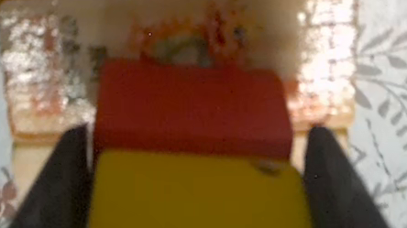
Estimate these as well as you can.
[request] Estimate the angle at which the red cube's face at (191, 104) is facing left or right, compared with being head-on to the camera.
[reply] 6 degrees right
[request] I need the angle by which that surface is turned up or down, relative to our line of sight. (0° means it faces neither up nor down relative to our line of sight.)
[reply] 49 degrees up
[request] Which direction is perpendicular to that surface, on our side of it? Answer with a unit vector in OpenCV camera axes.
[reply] x=0.08, y=-0.75, z=-0.66
